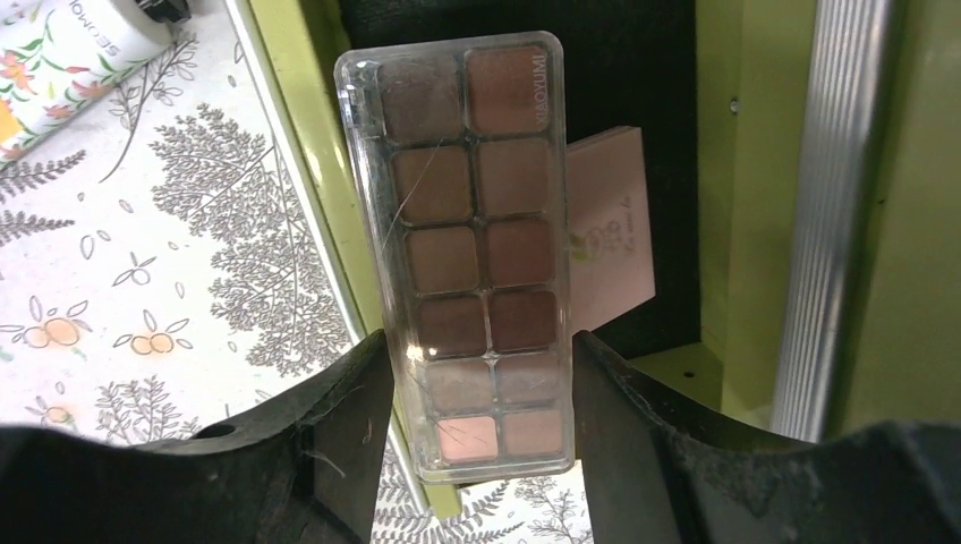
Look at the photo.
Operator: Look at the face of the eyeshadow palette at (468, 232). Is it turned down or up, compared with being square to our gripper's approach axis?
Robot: Up.
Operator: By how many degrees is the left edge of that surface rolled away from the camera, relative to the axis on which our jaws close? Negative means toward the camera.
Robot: -1
